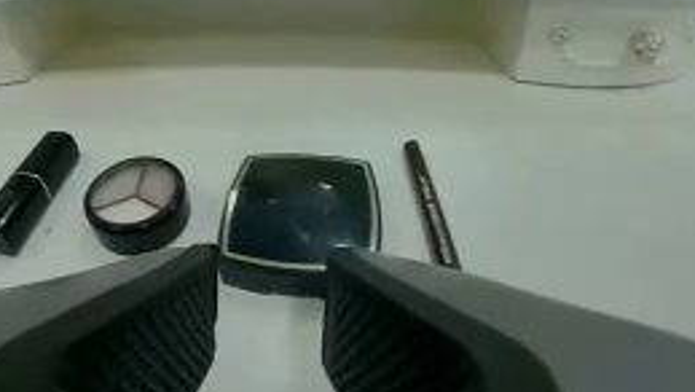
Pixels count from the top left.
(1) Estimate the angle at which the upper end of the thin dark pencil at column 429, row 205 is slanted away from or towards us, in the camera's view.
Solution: 37 degrees away
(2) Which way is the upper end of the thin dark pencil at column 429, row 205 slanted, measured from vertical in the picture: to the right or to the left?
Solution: Left
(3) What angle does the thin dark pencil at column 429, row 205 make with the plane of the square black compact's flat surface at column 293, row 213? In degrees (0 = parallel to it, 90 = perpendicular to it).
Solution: 1 degree
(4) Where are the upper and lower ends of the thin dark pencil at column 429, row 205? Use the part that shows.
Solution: column 409, row 141 and column 449, row 271
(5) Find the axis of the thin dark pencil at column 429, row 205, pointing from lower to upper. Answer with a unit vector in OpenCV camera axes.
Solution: x=-0.10, y=-0.76, z=0.64
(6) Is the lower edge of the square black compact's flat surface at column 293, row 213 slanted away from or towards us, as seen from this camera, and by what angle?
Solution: 39 degrees towards
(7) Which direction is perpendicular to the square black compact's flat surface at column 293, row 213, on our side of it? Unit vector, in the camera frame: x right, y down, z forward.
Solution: x=0.07, y=-0.66, z=-0.75
